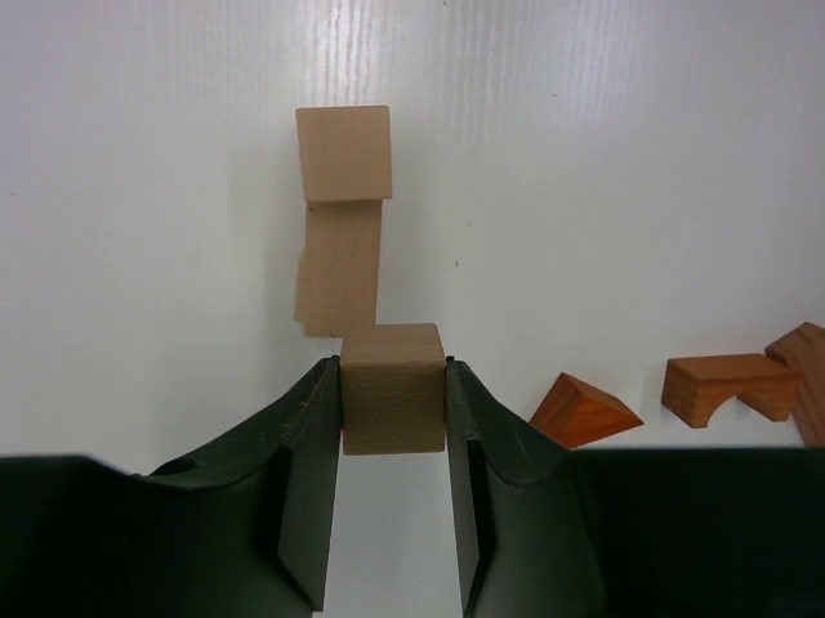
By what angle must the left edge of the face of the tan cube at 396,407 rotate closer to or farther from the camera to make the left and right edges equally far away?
turn it farther from the camera by 2°

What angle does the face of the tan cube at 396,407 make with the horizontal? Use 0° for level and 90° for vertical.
5°

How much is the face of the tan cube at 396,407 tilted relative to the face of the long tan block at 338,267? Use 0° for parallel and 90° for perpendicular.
5°

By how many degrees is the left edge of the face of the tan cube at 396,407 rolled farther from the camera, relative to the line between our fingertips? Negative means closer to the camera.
-4

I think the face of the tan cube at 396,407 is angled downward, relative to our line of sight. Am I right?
yes

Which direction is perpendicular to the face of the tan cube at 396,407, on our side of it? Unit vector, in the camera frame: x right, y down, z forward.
[0.06, 0.38, -0.92]

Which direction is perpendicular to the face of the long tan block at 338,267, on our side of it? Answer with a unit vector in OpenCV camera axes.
[0.13, 0.33, -0.93]

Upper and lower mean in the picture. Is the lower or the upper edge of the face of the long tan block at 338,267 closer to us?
upper

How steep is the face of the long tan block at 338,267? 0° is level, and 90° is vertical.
2°

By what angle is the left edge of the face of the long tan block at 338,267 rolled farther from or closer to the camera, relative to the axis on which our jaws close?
closer by 8°

